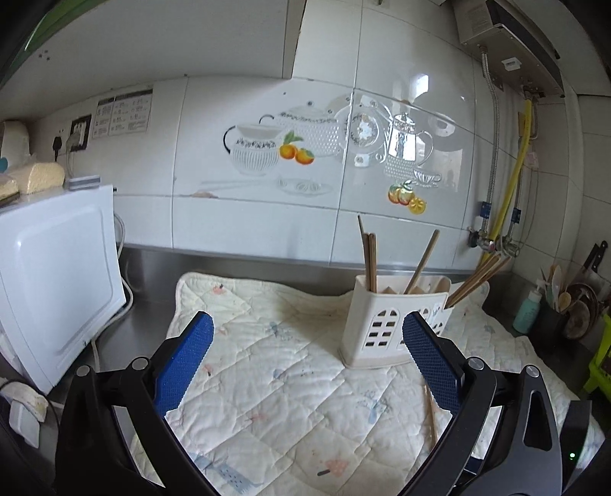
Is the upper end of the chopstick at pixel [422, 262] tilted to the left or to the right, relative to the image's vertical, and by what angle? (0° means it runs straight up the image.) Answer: right by 26 degrees
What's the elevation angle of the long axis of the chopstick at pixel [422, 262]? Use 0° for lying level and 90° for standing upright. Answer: 75 degrees
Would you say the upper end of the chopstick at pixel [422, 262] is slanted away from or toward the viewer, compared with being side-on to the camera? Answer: toward
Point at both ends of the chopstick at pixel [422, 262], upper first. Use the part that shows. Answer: [438, 229] and [405, 295]
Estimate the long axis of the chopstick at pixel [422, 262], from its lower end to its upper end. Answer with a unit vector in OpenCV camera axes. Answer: [0.16, -0.83, -0.53]
